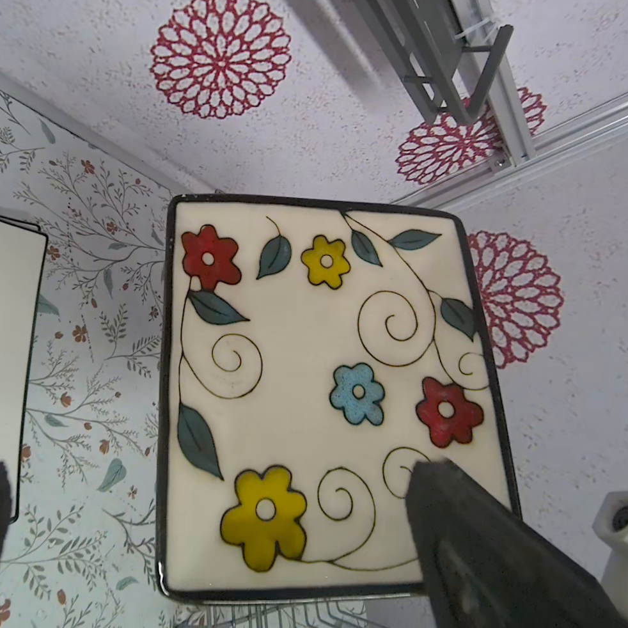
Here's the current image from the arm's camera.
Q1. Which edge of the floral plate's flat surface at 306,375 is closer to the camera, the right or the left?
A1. The left edge

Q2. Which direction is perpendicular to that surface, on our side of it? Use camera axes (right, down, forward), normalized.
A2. x=0.37, y=-0.19, z=-0.91

